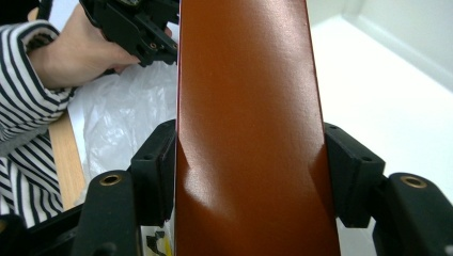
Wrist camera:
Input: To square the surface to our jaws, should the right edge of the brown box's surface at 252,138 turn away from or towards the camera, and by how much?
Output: 0°
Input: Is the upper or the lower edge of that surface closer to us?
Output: The lower edge
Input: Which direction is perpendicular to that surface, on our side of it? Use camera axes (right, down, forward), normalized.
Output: (0.02, -0.24, -0.97)
